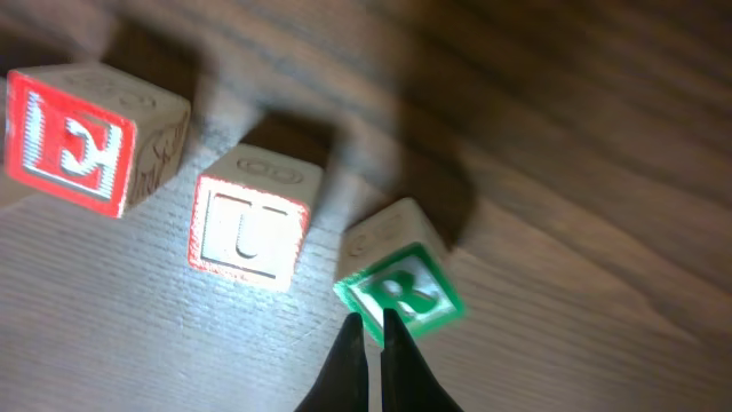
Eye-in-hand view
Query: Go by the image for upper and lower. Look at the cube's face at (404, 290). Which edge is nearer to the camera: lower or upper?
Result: upper
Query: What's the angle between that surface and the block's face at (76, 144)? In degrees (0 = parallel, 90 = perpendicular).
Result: 6 degrees
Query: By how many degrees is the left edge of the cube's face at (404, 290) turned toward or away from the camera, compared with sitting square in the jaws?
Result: 1 degree toward
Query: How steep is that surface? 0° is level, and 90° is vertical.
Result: 6 degrees
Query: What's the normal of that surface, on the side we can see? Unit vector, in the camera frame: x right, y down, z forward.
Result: (0.03, 0.32, -0.95)
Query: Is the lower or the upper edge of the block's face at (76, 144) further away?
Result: lower
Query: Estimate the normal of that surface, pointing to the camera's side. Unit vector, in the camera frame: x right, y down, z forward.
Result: (-0.03, 0.40, -0.91)
